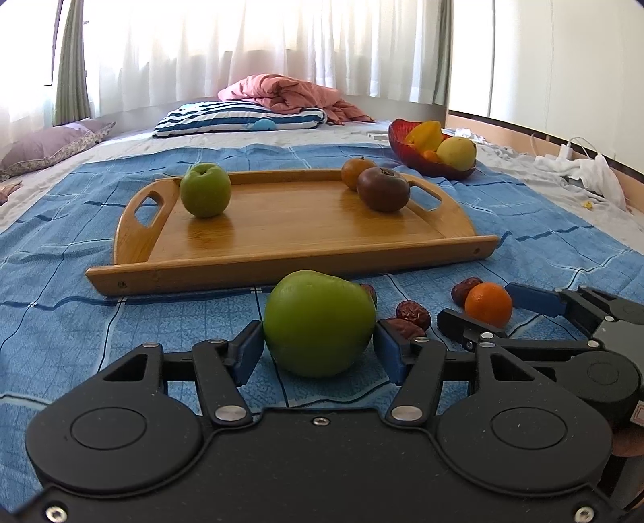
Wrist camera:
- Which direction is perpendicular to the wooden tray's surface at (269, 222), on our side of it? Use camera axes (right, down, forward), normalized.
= x=0.06, y=-0.85, z=-0.53
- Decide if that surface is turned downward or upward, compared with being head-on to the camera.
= up
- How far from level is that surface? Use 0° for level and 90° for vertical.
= 1°
